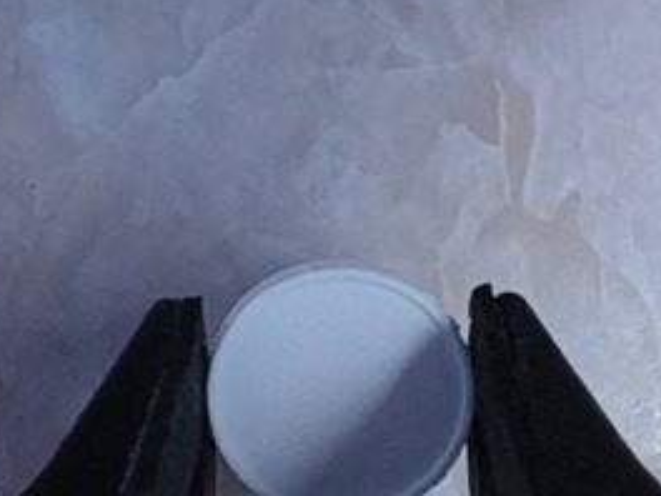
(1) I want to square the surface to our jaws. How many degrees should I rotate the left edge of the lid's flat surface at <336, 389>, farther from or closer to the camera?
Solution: Turn it 3 deg farther from the camera
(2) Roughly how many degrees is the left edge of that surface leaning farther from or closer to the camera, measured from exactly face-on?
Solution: 3 deg closer to the camera
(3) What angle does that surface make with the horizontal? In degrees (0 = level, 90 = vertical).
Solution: 4 deg
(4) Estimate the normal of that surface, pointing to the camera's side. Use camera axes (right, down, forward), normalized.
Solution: x=0.04, y=-0.12, z=-0.99
